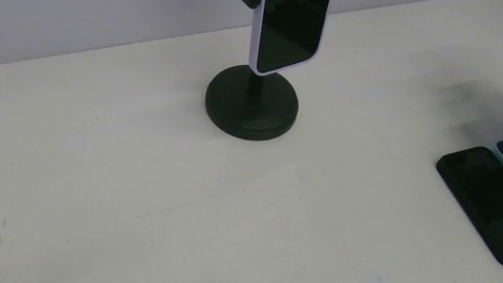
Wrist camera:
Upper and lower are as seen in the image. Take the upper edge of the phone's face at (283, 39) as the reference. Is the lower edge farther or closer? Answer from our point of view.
Farther
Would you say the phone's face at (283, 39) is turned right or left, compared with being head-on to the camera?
Right
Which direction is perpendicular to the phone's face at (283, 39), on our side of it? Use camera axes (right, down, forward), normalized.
(0.51, 0.64, -0.58)
